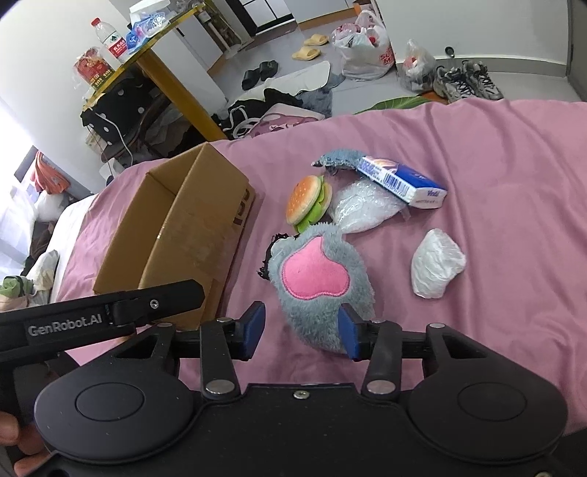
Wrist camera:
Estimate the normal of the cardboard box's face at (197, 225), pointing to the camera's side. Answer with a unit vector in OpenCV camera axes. (0.81, -0.06, -0.59)
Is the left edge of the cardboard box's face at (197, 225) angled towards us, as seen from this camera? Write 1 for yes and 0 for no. 1
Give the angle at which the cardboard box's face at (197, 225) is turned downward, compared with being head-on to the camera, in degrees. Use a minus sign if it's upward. -7
